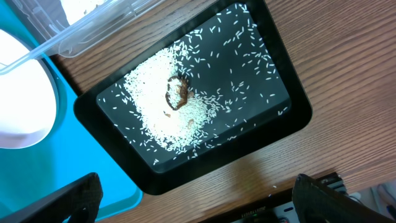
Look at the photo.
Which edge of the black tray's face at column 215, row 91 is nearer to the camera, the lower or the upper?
Upper

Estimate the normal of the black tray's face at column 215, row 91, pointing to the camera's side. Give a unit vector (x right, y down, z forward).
(-0.03, 0.38, -0.92)

